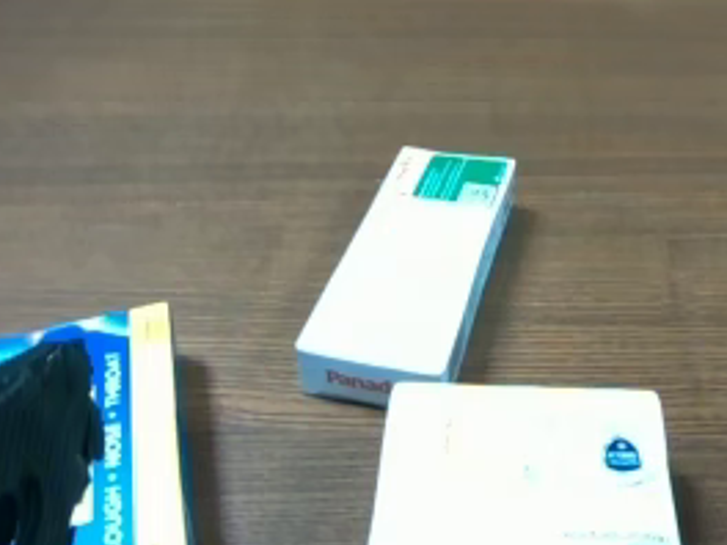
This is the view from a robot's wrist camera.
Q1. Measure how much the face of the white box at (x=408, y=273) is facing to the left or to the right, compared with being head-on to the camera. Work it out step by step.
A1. Normal (right, down, forward): x=-0.08, y=-0.74, z=-0.67
Result: to the left by 4°

